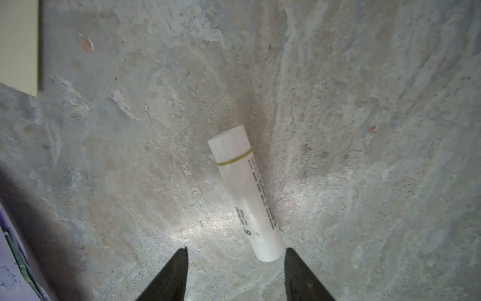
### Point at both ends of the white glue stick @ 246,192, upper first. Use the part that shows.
224,131 and 271,261

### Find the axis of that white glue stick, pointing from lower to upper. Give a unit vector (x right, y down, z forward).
[-0.35, -0.92, -0.17]

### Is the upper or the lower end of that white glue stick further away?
Lower.

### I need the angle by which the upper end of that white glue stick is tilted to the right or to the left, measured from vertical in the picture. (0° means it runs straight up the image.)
20 degrees left.

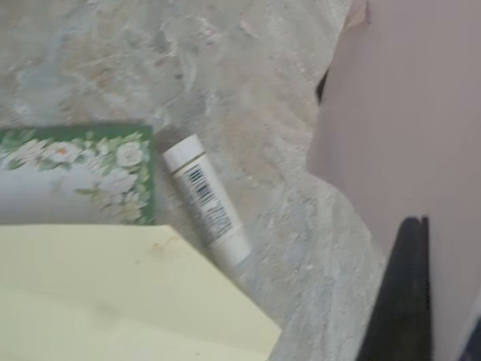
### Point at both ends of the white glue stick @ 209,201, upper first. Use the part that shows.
180,141 and 238,263

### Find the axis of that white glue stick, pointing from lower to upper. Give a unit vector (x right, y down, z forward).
[-0.50, -0.87, -0.02]

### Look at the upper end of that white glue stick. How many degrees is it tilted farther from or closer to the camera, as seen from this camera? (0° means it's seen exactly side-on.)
1 degree closer.

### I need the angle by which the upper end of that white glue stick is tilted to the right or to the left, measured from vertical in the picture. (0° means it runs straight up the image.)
25 degrees left.

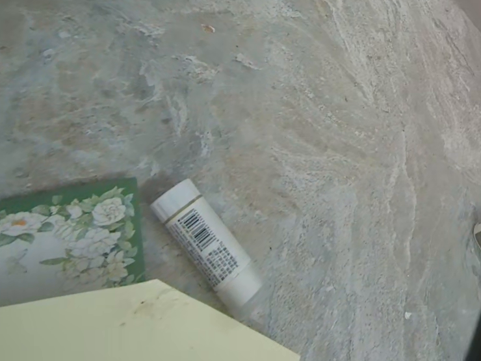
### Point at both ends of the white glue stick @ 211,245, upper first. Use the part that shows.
171,188 and 251,303

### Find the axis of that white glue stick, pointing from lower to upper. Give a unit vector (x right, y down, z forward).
[-0.58, -0.81, 0.06]

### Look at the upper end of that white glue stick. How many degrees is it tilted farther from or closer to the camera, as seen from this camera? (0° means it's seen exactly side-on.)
0 degrees.

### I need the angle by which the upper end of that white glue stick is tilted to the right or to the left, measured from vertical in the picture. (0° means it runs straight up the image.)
35 degrees left.

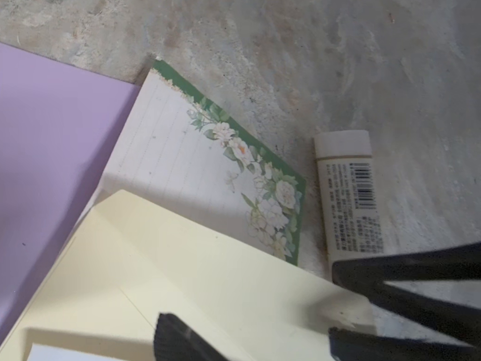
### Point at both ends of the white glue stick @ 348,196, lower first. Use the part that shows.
357,266 and 339,131

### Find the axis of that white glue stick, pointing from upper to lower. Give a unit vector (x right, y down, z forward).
[0.05, 1.00, -0.03]

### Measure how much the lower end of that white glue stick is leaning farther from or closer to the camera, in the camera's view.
0 degrees.

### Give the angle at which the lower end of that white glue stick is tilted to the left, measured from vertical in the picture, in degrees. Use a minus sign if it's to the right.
-7

